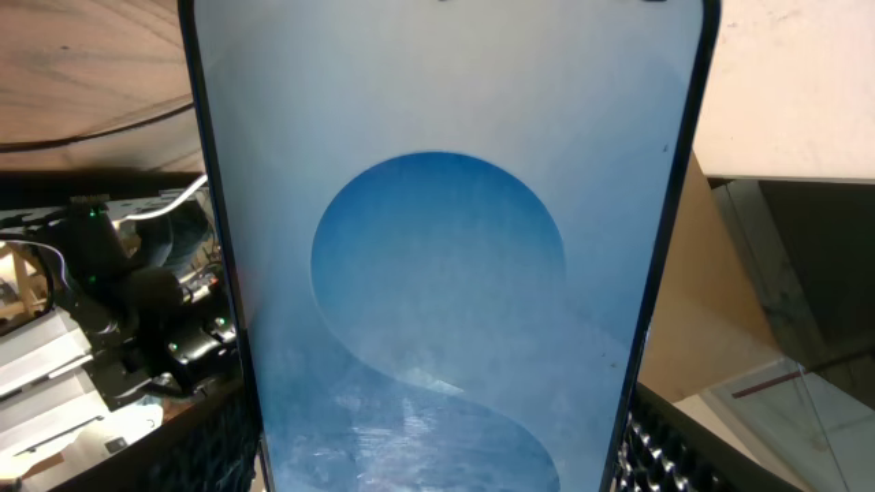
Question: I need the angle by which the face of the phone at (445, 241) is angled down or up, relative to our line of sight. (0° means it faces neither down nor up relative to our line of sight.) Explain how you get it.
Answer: Normal (right, down, forward): [-0.04, 0.35, -0.94]
Result: Down by 20°.

